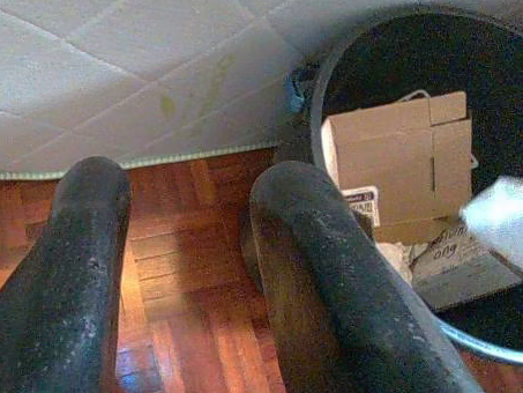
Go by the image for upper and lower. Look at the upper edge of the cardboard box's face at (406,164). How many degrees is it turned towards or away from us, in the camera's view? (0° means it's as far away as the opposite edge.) 27° towards us
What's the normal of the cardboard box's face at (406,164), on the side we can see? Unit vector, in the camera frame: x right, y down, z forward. (0.07, 0.48, -0.87)
